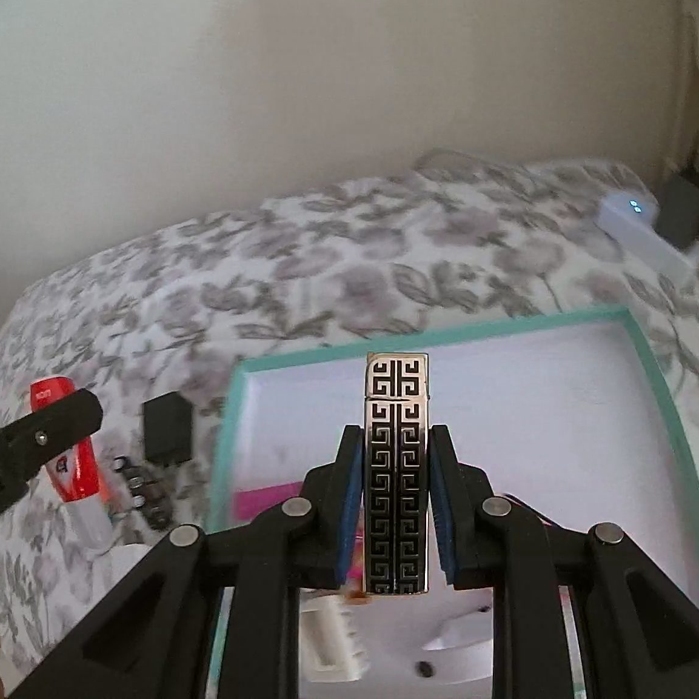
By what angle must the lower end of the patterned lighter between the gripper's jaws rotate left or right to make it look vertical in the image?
turn it 1° right

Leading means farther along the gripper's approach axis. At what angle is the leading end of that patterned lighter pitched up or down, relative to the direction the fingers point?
55° up

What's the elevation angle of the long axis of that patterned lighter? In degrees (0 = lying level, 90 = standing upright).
16°

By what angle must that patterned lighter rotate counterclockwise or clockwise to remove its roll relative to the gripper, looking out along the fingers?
turn it 1° counterclockwise

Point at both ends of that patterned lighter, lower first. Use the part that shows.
x=395, y=594 and x=398, y=353

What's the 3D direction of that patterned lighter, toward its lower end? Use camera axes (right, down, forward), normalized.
(-0.05, 0.95, -0.31)

